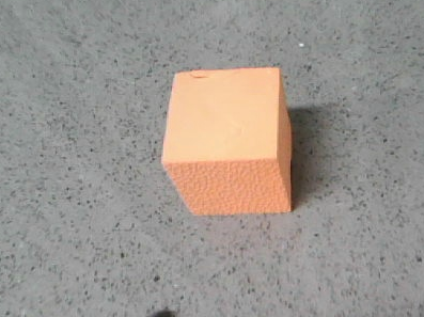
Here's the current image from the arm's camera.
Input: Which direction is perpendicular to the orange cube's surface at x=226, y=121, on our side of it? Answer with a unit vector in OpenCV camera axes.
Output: (-0.22, -0.57, -0.79)
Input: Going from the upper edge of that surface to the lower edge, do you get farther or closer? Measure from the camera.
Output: closer
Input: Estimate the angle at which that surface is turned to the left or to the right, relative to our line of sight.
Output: left by 14°
